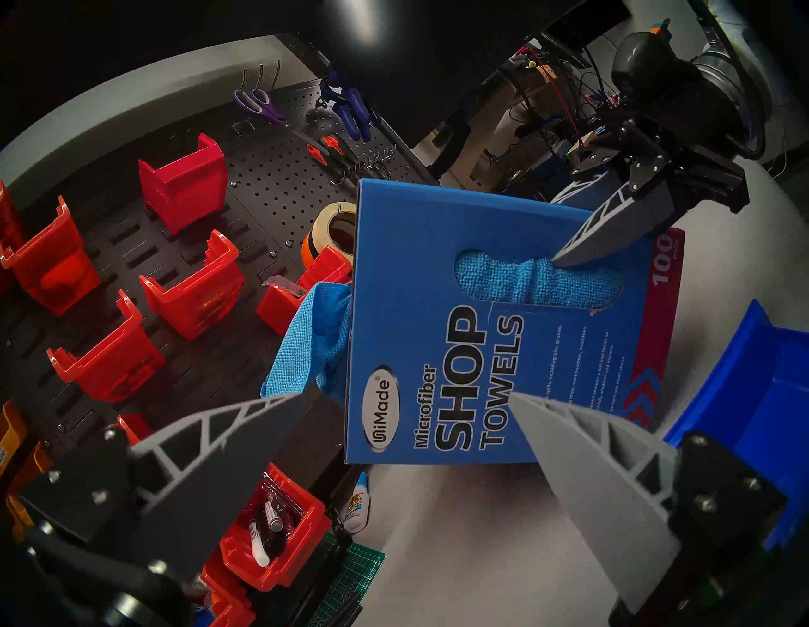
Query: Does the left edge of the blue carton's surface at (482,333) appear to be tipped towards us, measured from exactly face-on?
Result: Yes
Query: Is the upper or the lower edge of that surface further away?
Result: Lower
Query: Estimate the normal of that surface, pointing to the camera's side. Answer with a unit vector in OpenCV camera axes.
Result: (0.12, 0.18, -0.98)
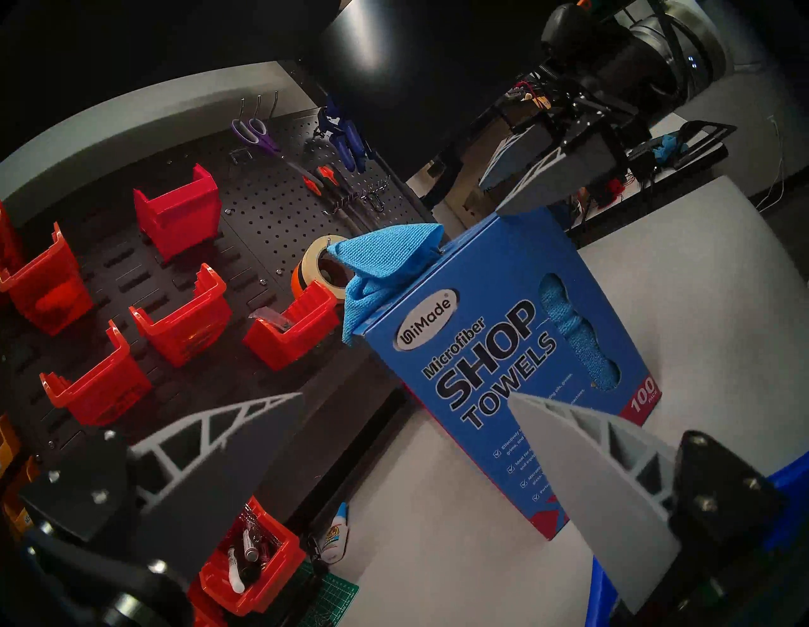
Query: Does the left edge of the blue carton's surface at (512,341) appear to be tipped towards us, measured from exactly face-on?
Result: Yes
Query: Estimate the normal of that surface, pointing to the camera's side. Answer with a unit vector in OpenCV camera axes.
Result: (0.21, -0.01, -0.98)
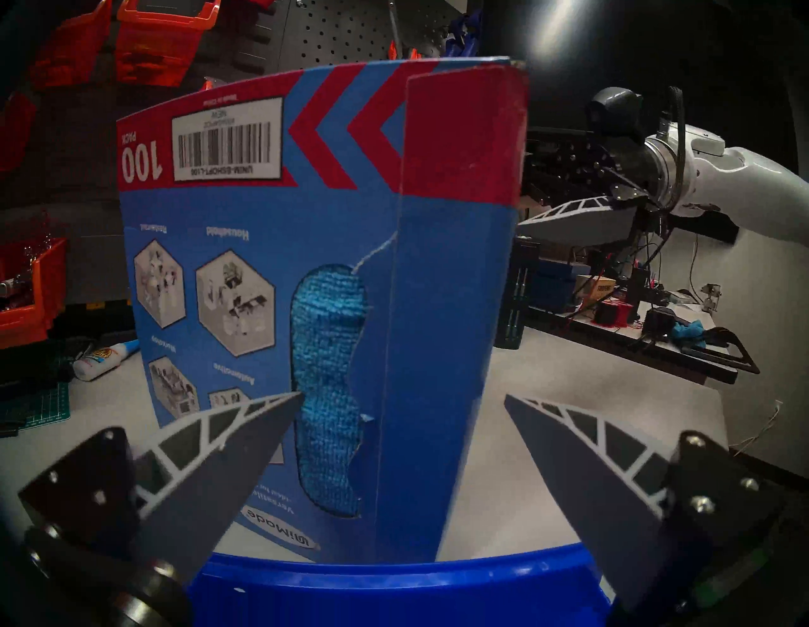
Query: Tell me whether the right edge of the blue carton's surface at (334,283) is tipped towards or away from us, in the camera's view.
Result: Towards
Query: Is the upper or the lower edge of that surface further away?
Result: Lower
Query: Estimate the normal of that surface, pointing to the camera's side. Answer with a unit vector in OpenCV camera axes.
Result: (-0.33, 0.27, -0.90)
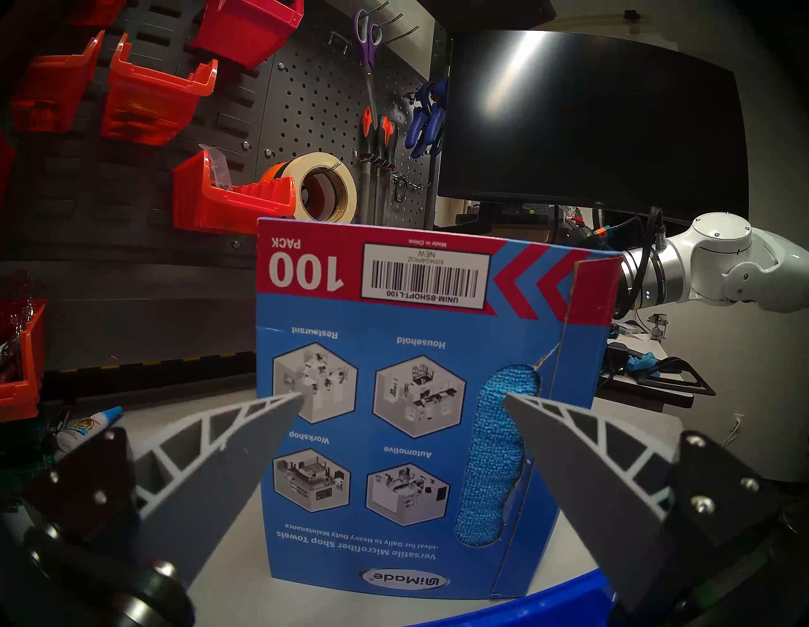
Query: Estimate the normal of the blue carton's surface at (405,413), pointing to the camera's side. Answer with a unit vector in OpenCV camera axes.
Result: (-0.04, 0.17, -0.99)
